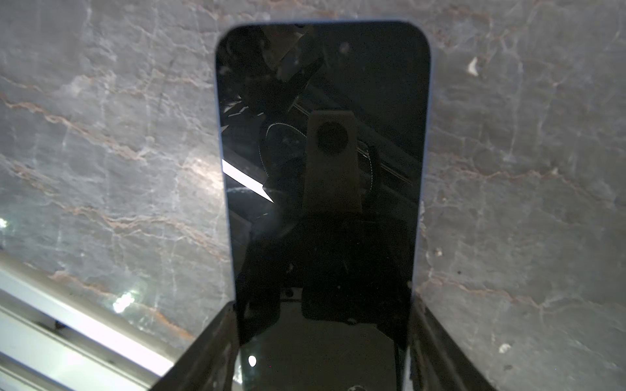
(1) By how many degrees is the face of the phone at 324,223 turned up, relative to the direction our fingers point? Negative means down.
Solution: 18
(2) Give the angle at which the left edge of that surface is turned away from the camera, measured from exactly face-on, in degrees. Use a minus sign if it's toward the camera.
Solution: 0
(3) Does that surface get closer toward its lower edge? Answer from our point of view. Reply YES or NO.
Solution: NO
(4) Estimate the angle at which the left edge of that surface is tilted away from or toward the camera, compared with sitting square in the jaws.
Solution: 1° away
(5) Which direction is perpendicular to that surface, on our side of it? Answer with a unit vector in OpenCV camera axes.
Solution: [-0.04, 0.18, -0.98]
